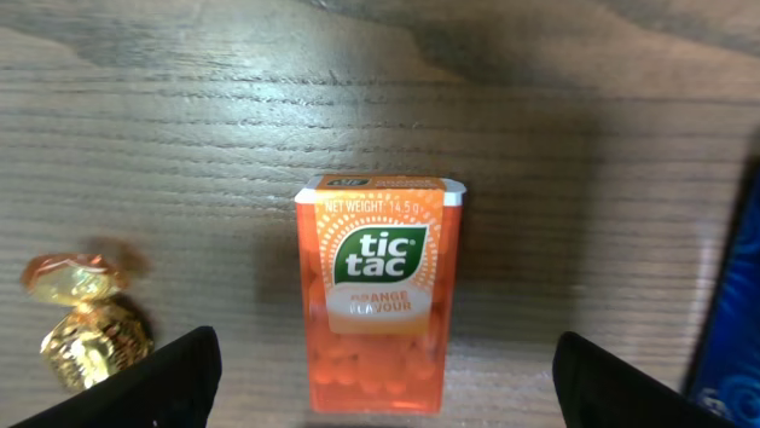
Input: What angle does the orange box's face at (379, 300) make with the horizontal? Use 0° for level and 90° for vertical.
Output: 0 deg
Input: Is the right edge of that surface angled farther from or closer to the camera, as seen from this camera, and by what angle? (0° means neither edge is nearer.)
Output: 0 deg
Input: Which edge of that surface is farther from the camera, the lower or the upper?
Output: Lower
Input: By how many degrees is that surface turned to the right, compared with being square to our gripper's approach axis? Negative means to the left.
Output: 3
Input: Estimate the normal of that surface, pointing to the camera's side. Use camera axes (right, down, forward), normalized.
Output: [0.00, 0.28, -0.96]
